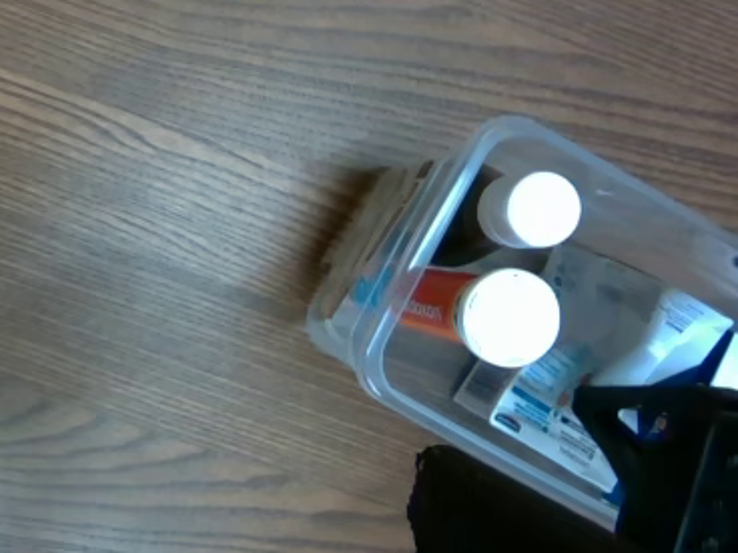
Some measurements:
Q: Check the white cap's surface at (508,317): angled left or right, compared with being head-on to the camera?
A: right
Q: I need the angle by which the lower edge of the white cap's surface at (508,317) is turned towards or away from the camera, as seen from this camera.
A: away by 5 deg
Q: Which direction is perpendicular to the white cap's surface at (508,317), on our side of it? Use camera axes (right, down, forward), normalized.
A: [0.34, 0.03, -0.94]
